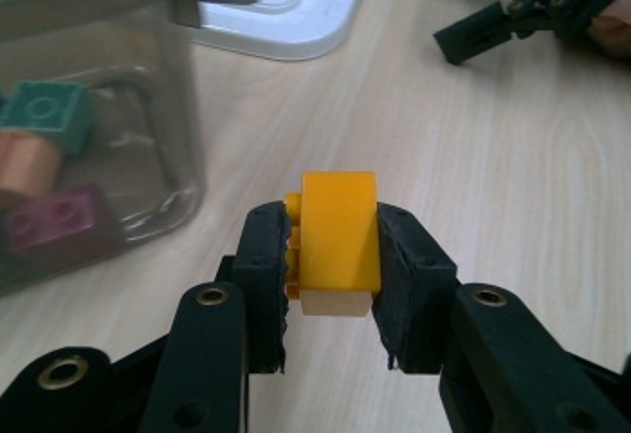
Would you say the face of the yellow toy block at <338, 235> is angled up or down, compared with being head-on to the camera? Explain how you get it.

Normal (right, down, forward): [0.00, -0.36, -0.93]
Result: Up

